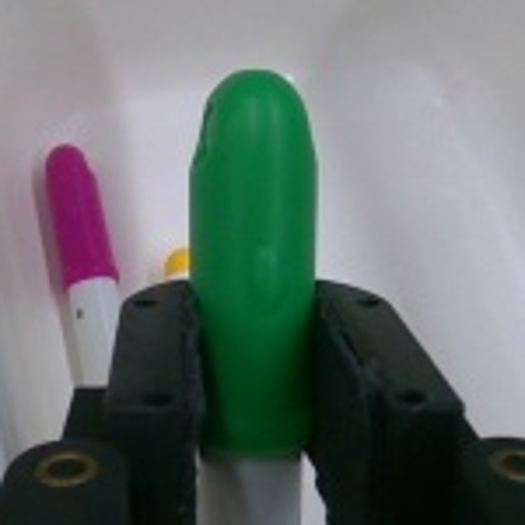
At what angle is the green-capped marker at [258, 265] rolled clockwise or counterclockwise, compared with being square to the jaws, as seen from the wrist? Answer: 3 degrees CW
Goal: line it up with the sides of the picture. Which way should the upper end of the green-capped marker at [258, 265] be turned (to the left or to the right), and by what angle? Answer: Turn it 3 degrees left
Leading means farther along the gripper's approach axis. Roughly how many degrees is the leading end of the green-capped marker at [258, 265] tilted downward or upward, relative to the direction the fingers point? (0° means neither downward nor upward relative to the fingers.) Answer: 73 degrees up
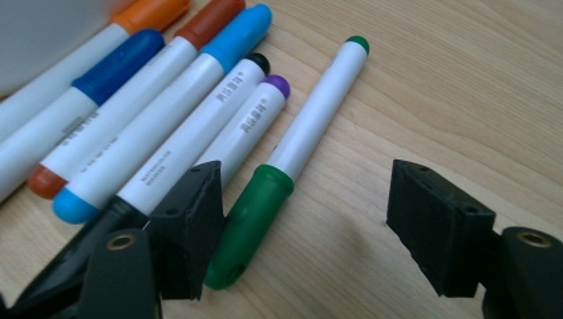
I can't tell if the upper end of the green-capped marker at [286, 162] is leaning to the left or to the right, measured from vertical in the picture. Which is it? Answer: Right
